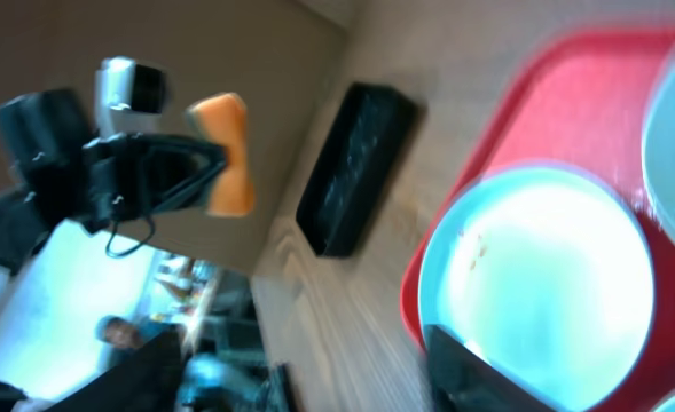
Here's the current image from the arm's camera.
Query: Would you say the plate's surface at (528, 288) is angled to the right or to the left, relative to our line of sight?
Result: To the left
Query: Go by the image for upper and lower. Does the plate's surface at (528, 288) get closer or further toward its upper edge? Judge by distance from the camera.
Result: Further
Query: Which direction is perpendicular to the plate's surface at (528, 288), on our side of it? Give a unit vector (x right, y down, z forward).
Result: (-0.87, -0.26, -0.42)
